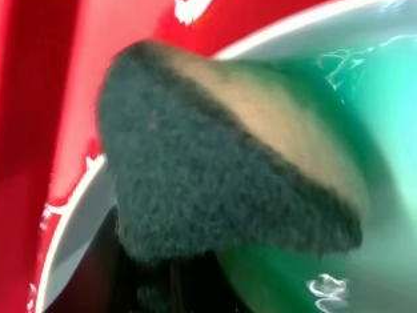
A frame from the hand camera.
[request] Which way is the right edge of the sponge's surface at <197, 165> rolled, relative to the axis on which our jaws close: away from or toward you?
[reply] toward me
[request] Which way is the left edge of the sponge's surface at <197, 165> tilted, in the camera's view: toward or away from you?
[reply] away from me
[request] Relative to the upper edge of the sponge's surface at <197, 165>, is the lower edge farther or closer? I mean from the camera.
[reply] farther
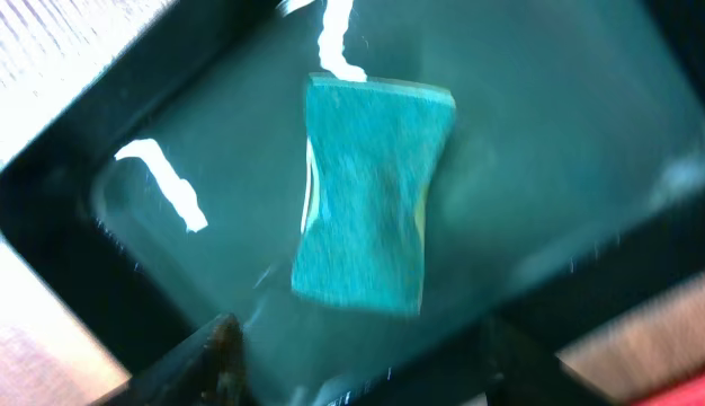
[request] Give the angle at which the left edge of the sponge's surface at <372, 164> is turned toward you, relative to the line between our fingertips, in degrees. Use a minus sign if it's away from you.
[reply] -2
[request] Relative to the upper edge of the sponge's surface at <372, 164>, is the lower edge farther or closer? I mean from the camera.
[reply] farther
